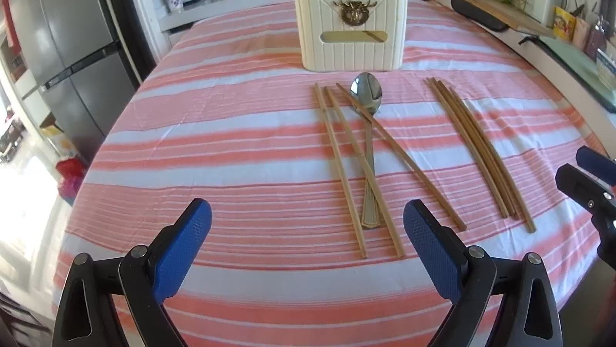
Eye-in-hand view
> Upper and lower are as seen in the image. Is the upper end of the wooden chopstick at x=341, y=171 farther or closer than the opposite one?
farther
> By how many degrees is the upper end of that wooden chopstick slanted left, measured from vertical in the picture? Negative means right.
16
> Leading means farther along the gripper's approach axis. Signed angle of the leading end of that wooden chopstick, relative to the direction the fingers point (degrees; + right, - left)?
-8
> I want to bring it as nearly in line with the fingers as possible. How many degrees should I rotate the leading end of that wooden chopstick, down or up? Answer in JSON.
{"turn": "down", "degrees": 28}
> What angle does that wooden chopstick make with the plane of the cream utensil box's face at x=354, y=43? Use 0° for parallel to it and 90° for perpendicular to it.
77 deg
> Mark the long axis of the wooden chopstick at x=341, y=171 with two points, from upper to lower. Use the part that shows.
x=315, y=83 and x=365, y=258
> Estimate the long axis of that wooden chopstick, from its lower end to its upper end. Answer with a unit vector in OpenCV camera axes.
(-0.13, -0.79, 0.59)
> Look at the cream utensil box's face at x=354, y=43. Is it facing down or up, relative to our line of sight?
down
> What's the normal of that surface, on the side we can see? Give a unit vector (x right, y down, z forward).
(-0.09, 0.81, -0.58)
